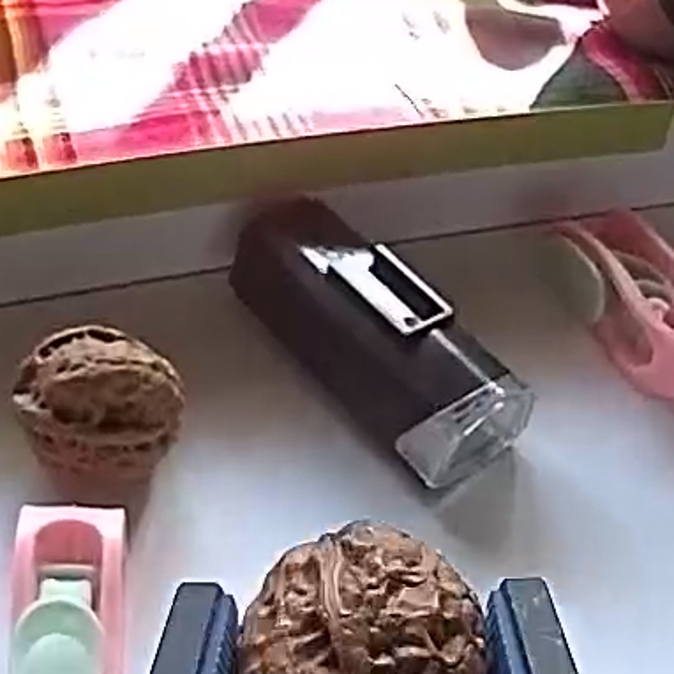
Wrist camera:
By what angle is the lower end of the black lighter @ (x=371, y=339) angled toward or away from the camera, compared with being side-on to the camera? 26° toward the camera
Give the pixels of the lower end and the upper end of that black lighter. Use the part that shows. (x=491, y=467) and (x=251, y=210)
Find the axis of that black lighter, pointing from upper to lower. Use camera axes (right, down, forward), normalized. x=0.60, y=0.66, z=-0.45
